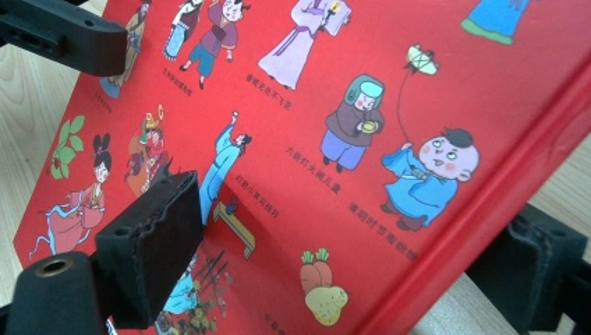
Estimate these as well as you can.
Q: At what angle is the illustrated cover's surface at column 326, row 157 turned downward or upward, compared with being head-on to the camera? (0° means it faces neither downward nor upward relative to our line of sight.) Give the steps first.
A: Normal (right, down, forward): [-0.47, -0.05, -0.88]
Result: Upward by 5 degrees.
